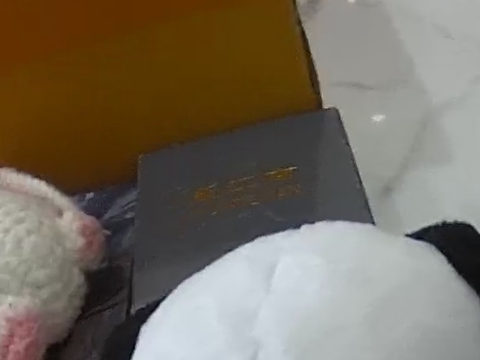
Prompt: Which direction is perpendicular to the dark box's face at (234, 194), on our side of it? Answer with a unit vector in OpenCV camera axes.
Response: (-0.24, -0.73, -0.64)

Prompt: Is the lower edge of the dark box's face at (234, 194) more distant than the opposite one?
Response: no

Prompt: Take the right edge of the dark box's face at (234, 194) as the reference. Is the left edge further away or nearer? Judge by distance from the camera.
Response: further away

